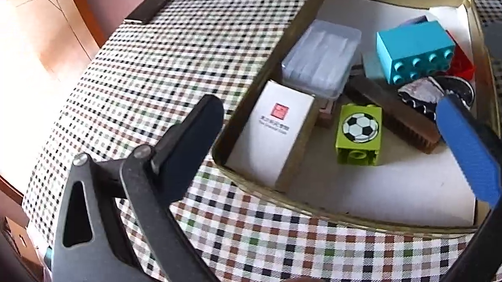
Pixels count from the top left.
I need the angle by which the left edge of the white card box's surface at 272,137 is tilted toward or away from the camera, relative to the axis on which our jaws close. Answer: Away by 8 deg
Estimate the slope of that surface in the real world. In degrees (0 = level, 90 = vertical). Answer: 15 deg
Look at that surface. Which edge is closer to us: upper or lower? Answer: Lower
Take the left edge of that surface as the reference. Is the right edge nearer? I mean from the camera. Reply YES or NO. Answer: YES
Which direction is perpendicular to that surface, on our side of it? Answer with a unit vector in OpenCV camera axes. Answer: (-0.39, -0.23, -0.89)
